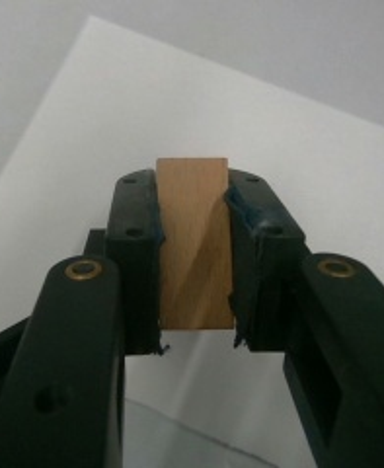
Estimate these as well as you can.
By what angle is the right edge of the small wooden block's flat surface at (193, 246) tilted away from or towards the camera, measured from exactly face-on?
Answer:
away from the camera by 5 deg
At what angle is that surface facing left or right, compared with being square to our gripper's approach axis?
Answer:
right by 1 deg
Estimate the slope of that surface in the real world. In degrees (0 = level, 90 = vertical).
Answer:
11 deg
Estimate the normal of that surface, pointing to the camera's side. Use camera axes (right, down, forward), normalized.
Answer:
(0.08, -0.01, -1.00)
